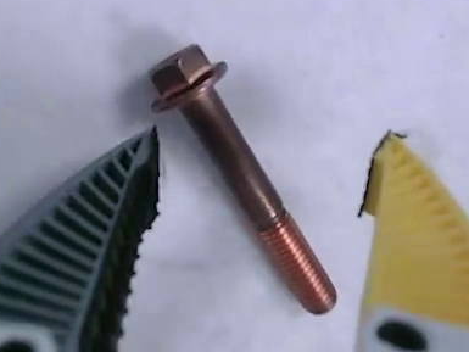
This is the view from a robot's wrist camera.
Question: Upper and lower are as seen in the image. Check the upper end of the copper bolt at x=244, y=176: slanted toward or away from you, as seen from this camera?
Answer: toward me

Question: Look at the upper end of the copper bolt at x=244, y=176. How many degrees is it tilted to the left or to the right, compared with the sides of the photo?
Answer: 31° to the left

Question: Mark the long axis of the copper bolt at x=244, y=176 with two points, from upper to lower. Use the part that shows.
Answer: x=171, y=55 and x=326, y=312

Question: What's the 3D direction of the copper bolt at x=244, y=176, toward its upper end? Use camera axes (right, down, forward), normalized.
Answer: [-0.50, -0.81, -0.31]

